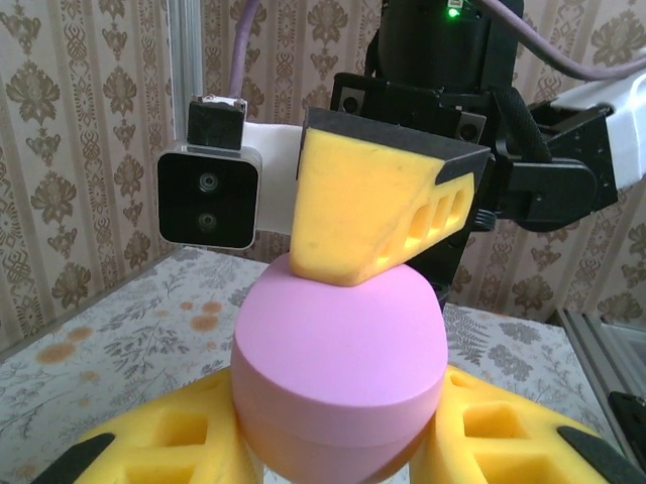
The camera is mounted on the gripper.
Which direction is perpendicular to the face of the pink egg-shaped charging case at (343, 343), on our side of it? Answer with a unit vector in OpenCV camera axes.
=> x=0.09, y=-0.88, z=-0.46
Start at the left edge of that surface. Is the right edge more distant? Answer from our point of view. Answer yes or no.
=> Yes
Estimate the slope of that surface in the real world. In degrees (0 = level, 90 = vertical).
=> 4 degrees
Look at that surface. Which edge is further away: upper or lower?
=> Upper
